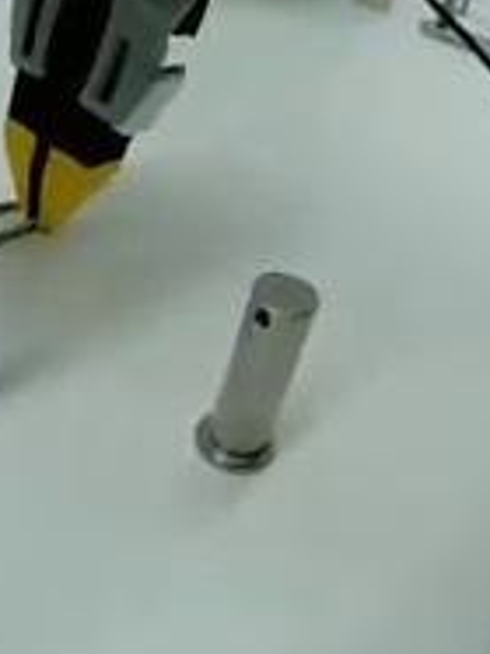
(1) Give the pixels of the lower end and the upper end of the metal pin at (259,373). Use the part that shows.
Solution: (223,469) and (293,277)
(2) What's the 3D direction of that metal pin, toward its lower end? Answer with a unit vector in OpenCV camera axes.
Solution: [-0.24, 0.76, 0.61]
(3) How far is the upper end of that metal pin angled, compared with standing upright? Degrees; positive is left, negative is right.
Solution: 0
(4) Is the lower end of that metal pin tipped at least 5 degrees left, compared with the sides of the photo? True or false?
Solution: true
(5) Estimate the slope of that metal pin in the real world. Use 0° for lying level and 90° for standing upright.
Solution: 89 degrees
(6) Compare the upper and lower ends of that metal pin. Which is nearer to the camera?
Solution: the upper end
